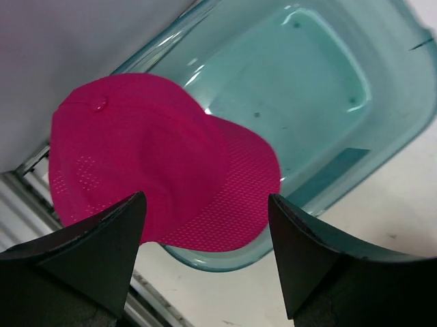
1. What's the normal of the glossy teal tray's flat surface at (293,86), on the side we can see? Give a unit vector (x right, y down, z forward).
(0.02, 0.02, -1.00)
